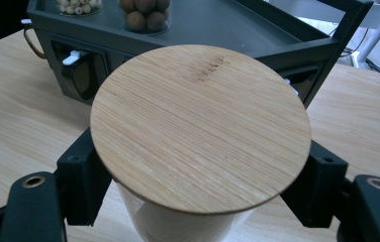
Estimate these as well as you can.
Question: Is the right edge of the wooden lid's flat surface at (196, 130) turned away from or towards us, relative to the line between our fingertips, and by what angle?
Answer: 1 degree towards

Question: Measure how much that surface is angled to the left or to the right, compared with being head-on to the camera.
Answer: 7 degrees right

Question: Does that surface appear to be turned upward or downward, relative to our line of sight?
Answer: up

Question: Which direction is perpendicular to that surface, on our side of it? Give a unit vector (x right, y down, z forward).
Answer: [0.07, -0.62, -0.78]

